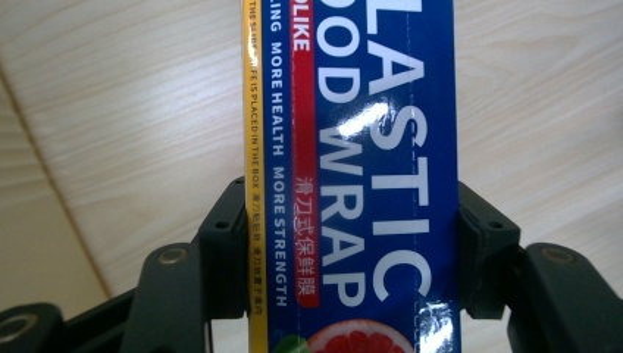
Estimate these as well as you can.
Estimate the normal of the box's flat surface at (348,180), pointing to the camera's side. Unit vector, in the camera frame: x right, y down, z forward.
[0.07, -0.04, -1.00]
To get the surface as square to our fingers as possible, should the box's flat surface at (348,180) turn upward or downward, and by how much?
Turn it 20° down.
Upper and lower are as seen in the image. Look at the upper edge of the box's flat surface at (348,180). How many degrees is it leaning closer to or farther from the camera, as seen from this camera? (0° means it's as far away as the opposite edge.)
2° farther.
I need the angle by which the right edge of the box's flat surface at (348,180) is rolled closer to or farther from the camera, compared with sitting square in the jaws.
4° farther.
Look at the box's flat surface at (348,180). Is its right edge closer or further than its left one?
Further.
